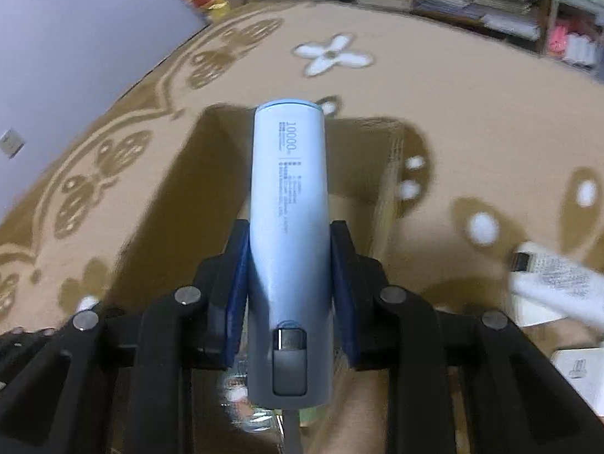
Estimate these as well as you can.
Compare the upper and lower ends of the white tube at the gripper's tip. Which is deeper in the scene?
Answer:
The upper end.
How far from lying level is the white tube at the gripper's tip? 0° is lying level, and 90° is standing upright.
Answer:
10°.
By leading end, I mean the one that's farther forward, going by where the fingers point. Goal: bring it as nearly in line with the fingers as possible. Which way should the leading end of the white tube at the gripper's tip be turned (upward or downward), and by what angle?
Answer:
Turn it downward by 46°.
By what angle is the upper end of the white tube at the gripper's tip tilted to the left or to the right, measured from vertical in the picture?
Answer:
0°.
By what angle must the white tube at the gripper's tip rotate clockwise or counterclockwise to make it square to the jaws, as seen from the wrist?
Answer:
0°.
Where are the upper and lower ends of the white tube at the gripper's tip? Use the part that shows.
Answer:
(290, 100) and (288, 409)
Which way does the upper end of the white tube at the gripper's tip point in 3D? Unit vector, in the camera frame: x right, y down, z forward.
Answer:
(-0.01, -0.96, 0.27)
